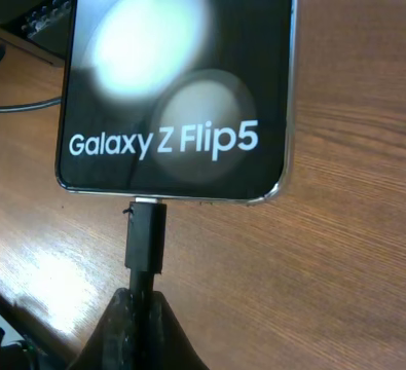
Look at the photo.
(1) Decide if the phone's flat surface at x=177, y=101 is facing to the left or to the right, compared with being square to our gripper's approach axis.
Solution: Left.
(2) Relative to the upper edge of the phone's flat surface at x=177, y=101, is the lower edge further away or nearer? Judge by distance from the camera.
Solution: Nearer.
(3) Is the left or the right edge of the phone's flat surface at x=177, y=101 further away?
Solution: Left.
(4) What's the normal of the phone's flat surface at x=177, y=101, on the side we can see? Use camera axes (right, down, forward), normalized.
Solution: x=-0.33, y=-0.09, z=-0.94
